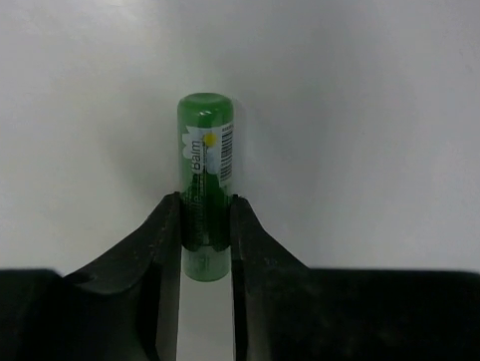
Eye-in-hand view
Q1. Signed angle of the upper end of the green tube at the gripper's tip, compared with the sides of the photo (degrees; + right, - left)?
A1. 0

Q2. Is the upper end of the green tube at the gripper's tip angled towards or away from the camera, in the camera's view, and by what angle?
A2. 29° towards the camera

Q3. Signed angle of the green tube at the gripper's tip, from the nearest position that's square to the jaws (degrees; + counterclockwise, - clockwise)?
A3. -2

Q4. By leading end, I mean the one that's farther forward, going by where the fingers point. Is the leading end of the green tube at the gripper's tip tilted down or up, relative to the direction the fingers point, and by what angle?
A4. 64° up

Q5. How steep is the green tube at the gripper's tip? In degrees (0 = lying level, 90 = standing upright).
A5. 1°

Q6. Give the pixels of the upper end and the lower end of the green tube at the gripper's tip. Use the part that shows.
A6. (204, 93) and (205, 280)

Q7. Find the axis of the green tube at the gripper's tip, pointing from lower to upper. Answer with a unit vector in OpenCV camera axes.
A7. x=0.03, y=-0.89, z=-0.45

